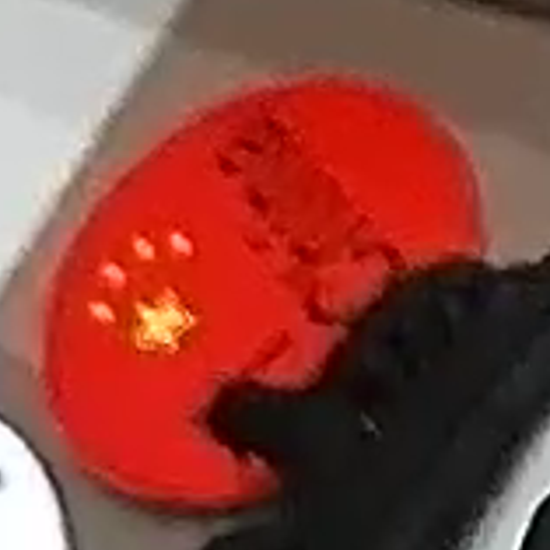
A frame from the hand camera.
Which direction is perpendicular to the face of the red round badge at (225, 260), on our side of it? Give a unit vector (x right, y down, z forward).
x=-0.49, y=-0.54, z=-0.69
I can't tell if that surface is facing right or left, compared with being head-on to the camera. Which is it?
left
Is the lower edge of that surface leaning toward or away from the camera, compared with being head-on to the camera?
toward
